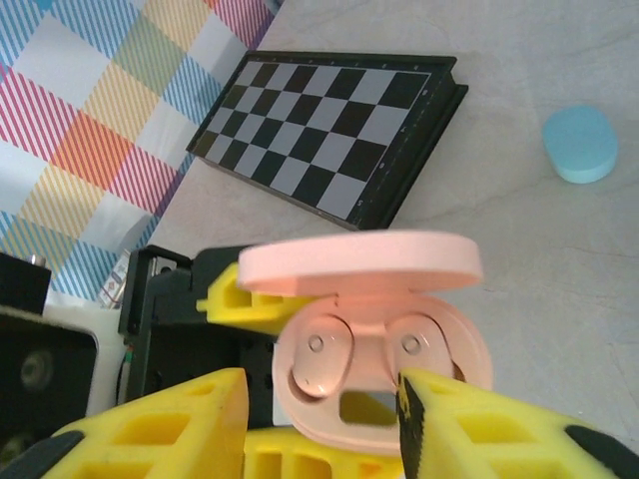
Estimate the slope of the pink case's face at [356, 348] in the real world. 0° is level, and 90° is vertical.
14°
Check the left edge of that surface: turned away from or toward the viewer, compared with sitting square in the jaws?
away from the viewer
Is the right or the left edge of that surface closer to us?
the right edge
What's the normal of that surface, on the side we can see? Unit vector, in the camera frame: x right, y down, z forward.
[-0.37, -0.31, -0.88]
